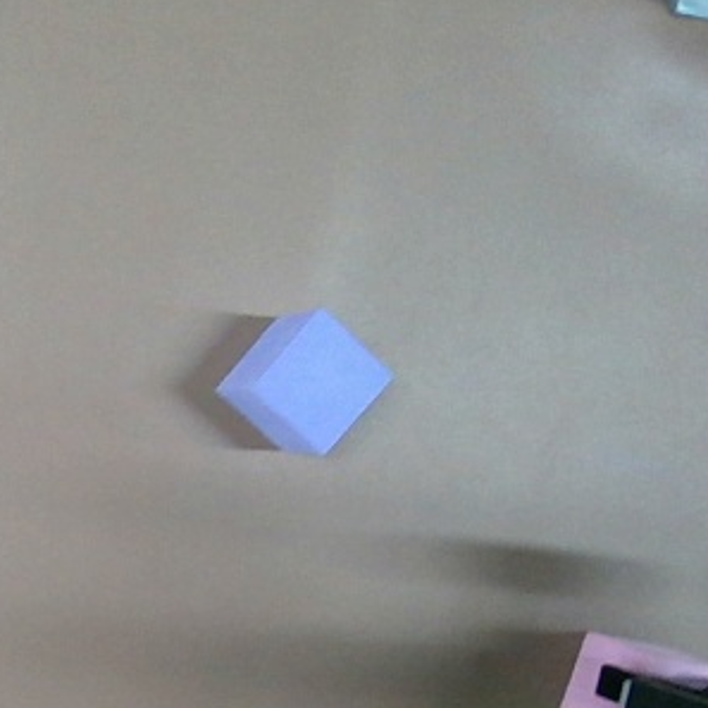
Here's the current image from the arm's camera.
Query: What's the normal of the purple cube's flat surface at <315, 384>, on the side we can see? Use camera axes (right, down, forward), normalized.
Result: (0.43, -0.03, -0.90)
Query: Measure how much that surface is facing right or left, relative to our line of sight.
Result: Right by 24°.
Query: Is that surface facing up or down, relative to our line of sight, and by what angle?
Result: 0°.
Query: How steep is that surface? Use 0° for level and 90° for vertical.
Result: 1°.
